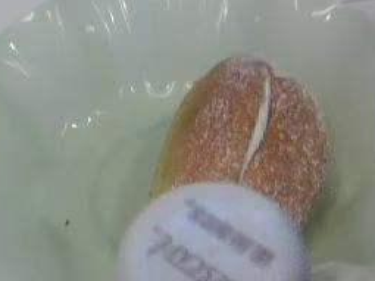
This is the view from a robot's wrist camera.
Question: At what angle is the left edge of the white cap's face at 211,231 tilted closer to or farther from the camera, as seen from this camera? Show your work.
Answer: Normal (right, down, forward): (-0.02, -0.73, -0.68)
Result: 0 deg

